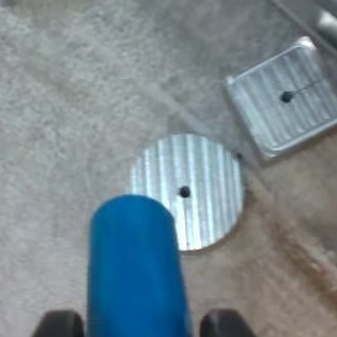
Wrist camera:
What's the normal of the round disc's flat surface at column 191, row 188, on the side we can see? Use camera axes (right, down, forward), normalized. x=-0.09, y=-0.17, z=-0.98
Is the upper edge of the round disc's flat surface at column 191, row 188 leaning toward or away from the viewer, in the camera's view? Away.
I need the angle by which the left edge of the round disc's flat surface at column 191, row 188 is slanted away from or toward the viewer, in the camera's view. 3° away.
